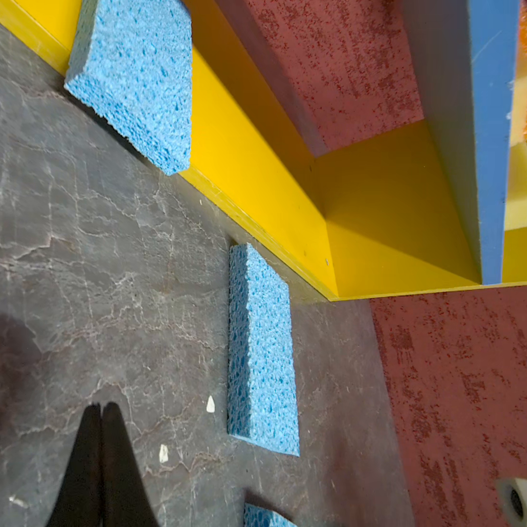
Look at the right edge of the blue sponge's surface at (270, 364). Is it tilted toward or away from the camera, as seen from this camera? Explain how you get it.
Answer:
Normal (right, down, forward): [0.93, -0.19, -0.33]
Result: Away from the camera.
